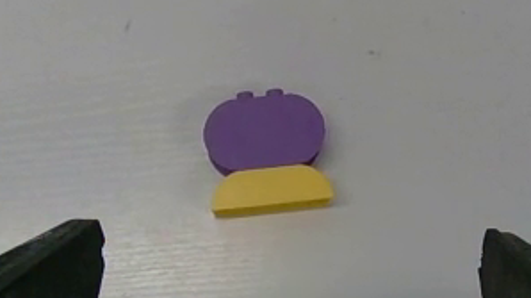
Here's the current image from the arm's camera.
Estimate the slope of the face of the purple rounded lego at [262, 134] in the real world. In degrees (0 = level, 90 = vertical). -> 2 degrees
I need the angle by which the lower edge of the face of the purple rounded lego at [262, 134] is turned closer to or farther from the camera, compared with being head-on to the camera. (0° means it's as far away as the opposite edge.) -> closer to the camera by 13 degrees
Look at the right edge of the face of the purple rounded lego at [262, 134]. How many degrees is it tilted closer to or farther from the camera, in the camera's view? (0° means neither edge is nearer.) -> closer to the camera by 1 degree
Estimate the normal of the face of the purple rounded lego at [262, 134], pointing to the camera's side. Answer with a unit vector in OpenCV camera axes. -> (-0.02, -0.21, -0.98)
